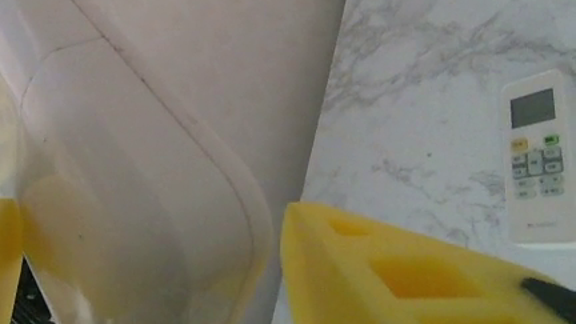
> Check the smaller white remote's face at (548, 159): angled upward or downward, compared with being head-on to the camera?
upward
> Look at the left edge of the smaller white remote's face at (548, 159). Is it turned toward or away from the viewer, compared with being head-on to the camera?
away from the viewer
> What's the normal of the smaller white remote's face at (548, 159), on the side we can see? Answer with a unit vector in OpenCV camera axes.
x=-0.84, y=-0.29, z=-0.45
